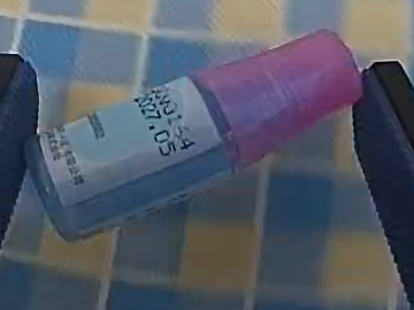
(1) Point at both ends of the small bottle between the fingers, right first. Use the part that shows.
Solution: (352, 53) and (41, 209)
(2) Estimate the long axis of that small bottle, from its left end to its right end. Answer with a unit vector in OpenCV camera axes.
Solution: (0.85, -0.45, 0.27)
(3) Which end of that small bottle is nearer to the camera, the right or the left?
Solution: left
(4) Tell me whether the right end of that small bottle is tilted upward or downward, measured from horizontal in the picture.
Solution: up
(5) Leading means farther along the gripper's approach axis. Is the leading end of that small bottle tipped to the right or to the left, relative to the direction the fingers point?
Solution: right
